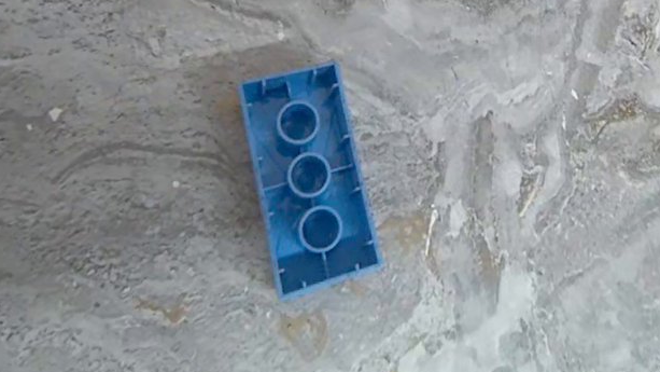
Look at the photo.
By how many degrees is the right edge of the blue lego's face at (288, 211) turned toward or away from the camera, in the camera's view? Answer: Toward by 4 deg
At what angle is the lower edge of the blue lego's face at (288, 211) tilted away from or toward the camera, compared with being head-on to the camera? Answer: Toward by 2 deg
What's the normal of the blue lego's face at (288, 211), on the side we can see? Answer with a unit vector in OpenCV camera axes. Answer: x=-0.02, y=-0.05, z=-1.00
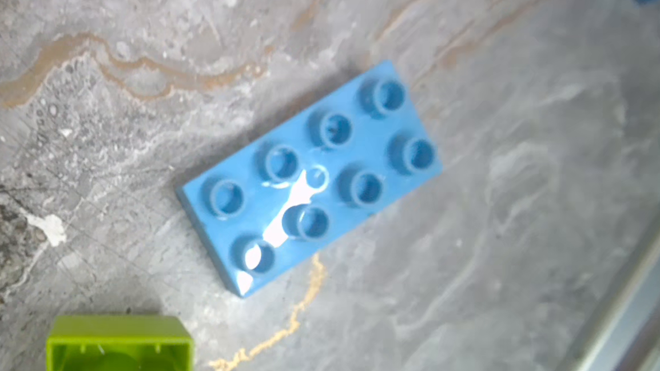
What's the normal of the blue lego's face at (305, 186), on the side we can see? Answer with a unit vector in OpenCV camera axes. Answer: x=0.52, y=-0.08, z=-0.85
